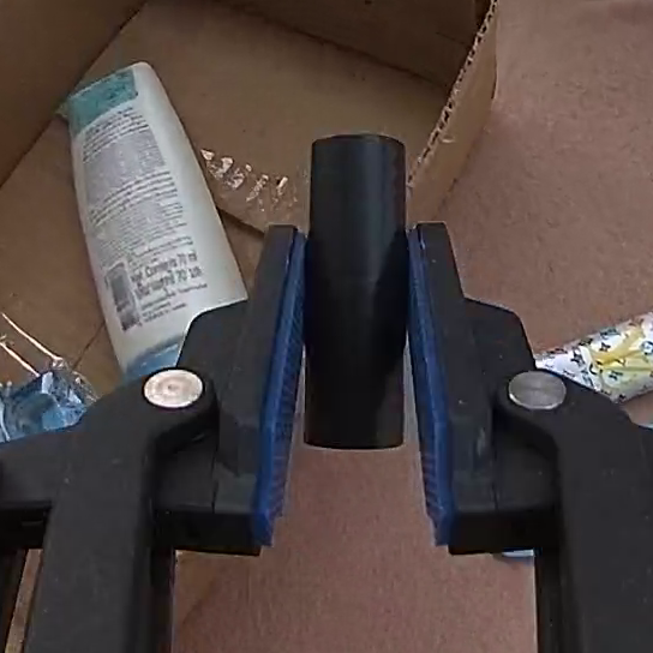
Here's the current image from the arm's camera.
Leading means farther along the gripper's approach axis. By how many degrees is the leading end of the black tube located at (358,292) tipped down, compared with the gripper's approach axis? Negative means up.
-52
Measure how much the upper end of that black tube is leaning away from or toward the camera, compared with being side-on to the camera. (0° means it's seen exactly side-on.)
5° away.
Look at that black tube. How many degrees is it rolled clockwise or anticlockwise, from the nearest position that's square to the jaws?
1° clockwise.
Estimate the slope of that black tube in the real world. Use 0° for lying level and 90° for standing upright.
14°.
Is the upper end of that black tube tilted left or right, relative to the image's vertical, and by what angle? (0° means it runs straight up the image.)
1° right.
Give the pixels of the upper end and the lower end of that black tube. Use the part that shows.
(361,133) and (355,449)
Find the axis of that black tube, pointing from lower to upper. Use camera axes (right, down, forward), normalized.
[0.03, -1.00, 0.03]
